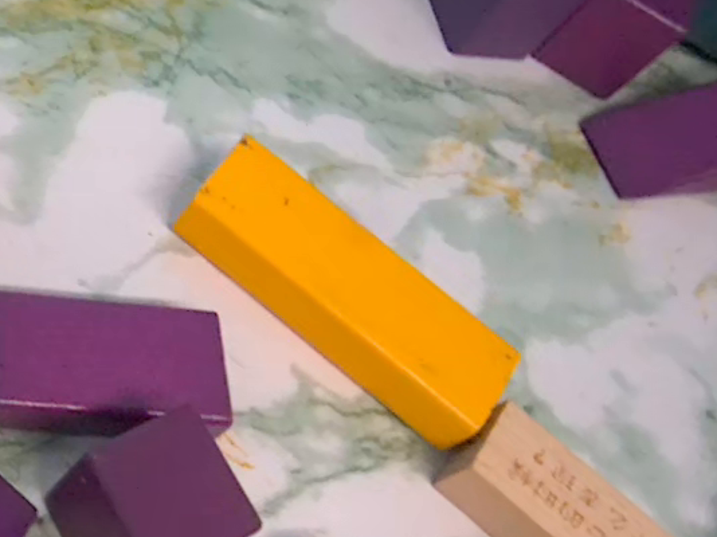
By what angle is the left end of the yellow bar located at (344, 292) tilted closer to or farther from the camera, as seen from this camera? Closer by 8 degrees.
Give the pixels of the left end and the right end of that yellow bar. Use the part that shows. (210, 176) and (491, 419)
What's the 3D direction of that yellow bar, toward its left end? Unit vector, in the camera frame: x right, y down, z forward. x=-0.73, y=-0.67, z=-0.13
